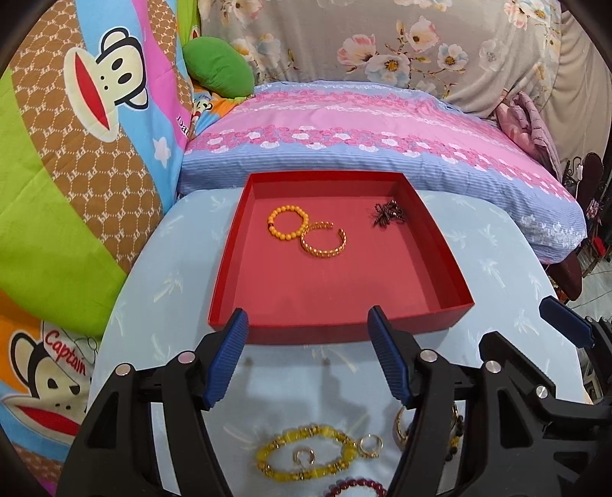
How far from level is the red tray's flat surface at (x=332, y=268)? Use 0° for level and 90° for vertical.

0°

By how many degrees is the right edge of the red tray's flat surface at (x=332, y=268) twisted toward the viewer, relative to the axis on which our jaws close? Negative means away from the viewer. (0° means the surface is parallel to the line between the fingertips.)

2

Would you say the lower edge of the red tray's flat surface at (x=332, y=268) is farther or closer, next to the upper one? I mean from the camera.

Closer

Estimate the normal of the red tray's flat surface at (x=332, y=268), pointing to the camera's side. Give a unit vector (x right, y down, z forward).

x=-0.02, y=-0.67, z=-0.74

